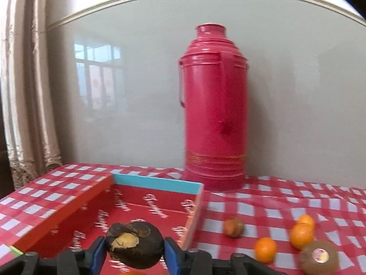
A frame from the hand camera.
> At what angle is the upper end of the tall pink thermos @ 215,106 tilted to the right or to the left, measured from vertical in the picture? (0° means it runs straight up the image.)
3° left
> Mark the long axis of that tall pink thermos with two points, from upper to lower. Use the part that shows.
206,23 and 214,191
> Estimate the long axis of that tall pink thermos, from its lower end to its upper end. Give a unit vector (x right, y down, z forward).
[-0.03, -0.98, -0.19]
